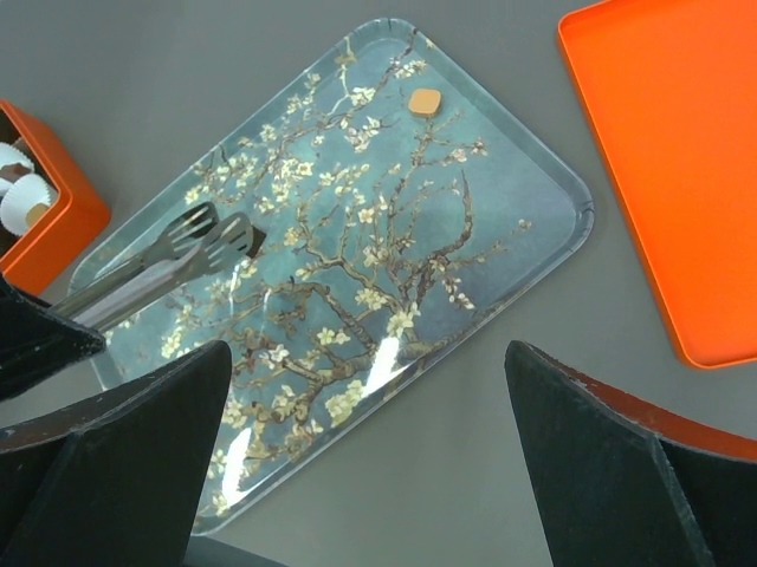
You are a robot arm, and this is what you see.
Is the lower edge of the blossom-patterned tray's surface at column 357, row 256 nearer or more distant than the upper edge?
nearer

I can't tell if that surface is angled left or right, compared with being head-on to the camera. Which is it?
left

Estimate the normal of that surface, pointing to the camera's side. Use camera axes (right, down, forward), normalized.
[-0.25, -0.24, -0.94]

